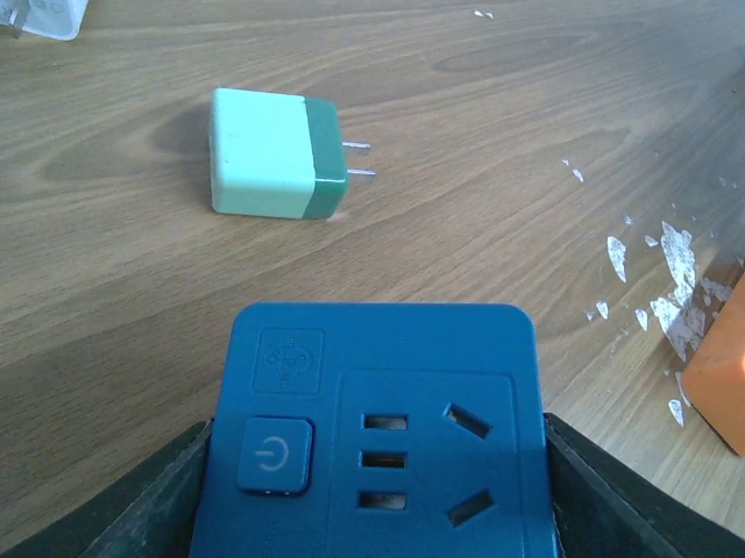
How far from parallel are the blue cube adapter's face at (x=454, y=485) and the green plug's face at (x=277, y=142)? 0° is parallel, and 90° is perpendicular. 23°
